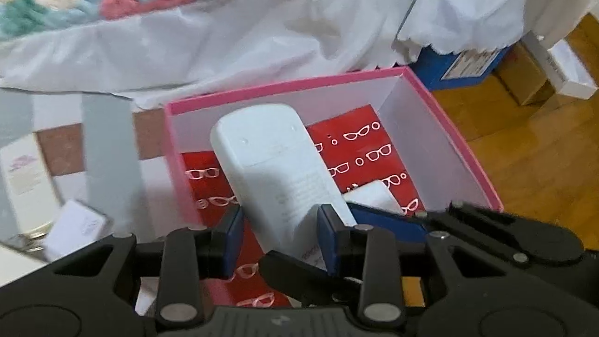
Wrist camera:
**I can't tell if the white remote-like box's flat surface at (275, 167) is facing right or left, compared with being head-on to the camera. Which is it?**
Right.

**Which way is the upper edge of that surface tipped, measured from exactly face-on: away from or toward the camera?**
Away from the camera.

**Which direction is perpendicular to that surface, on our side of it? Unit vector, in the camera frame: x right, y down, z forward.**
(0.41, -0.31, -0.86)

